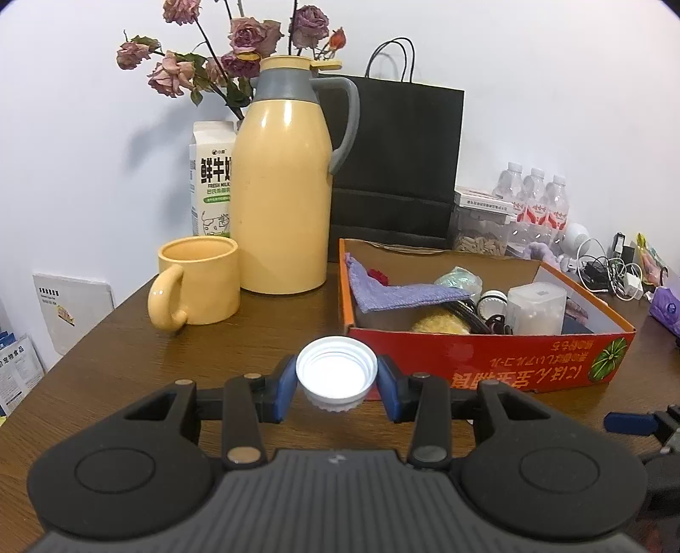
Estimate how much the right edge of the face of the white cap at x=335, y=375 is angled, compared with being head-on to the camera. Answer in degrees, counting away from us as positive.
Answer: 2
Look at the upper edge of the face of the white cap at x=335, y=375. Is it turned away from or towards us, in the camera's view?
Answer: away from us
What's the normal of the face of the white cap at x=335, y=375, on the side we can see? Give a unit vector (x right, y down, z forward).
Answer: (0.05, -0.73, -0.69)
